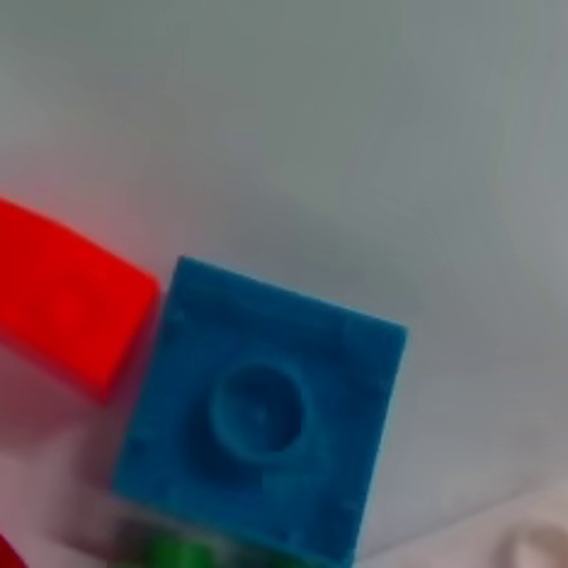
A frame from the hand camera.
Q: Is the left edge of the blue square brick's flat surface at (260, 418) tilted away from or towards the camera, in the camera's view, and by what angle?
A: 3 deg towards
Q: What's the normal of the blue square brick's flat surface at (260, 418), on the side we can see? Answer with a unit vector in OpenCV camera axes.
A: (0.07, -0.21, -0.97)
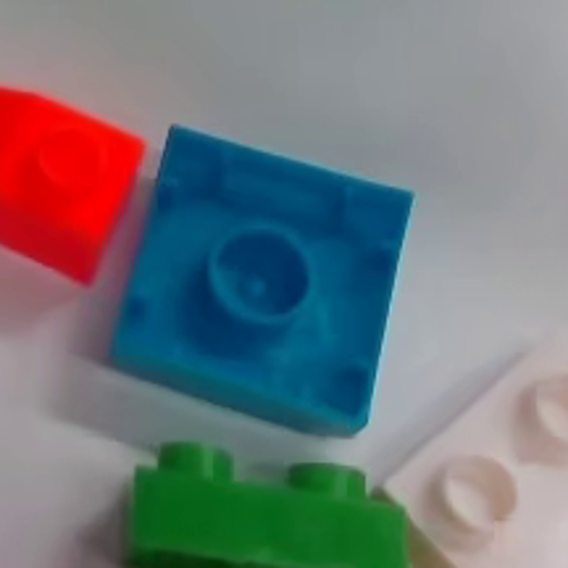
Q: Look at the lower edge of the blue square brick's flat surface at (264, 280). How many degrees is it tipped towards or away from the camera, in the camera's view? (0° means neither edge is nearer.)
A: 17 deg towards
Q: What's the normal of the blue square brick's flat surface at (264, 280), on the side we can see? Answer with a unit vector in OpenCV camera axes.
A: (0.13, -0.29, -0.95)
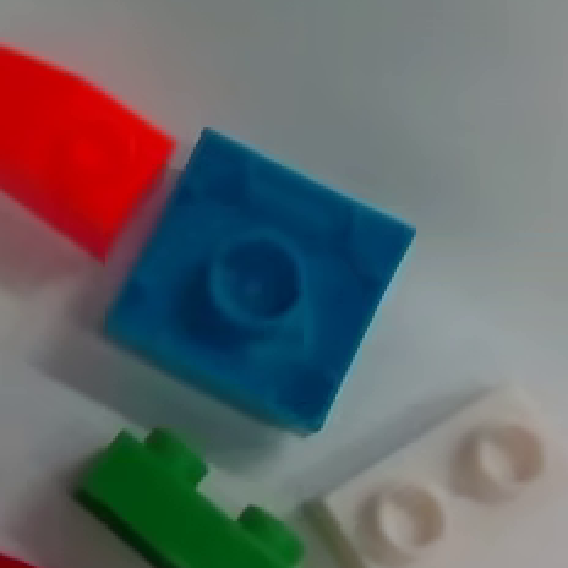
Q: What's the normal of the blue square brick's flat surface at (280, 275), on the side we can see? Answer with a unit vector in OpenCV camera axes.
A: (0.17, -0.23, -0.96)
